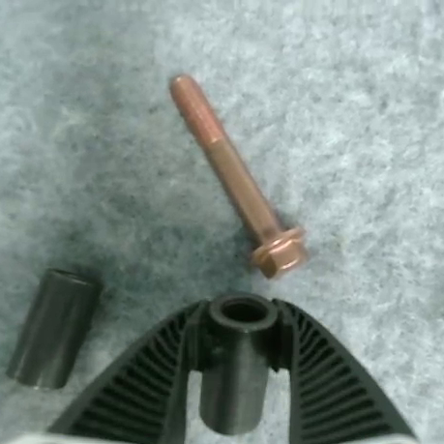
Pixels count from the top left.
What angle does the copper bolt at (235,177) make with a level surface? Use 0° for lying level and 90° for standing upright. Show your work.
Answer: Ends: upper (177,76); lower (288,270)
Axis, lower to upper (right, down, forward): [-0.46, -0.84, 0.28]
Up: [-0.14, -0.17, -0.98]
Result: 4 deg
